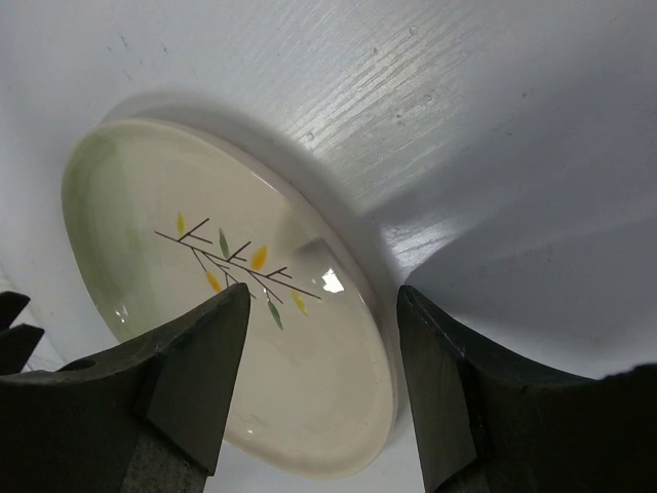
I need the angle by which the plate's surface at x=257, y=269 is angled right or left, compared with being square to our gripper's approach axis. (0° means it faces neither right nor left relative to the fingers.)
28 degrees left.
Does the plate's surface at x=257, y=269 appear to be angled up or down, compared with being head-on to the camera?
Down.
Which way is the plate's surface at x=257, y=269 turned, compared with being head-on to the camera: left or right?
Left.
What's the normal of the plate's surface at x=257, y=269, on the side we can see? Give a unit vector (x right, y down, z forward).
x=-0.48, y=0.47, z=-0.74
